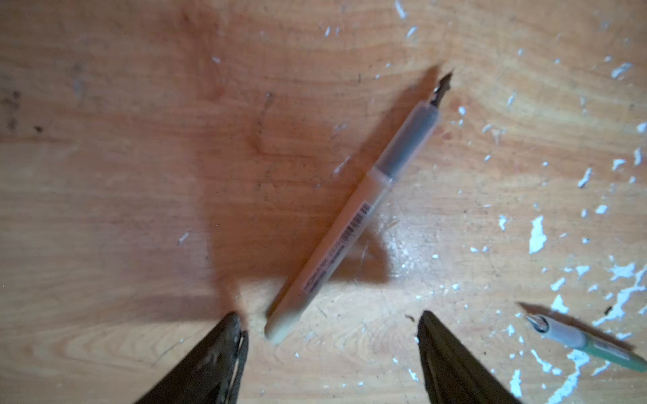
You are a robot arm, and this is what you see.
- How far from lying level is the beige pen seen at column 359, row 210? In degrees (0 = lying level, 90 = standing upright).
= 1 degree
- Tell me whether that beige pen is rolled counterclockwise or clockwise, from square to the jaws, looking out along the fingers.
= clockwise
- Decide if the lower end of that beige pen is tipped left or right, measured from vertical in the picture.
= left
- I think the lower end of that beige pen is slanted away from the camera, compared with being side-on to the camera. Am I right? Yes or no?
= yes
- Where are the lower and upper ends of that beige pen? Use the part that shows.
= column 269, row 340 and column 453, row 74
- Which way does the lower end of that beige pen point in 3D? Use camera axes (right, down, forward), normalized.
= (-0.55, 0.80, 0.24)
